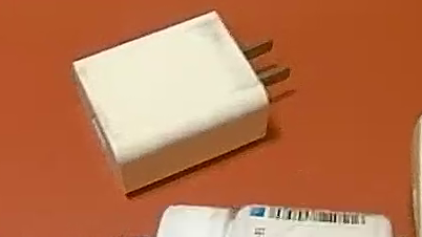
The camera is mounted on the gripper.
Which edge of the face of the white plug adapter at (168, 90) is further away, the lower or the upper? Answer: the upper edge
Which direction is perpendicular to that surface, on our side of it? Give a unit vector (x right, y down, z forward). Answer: [0.01, -0.51, -0.86]
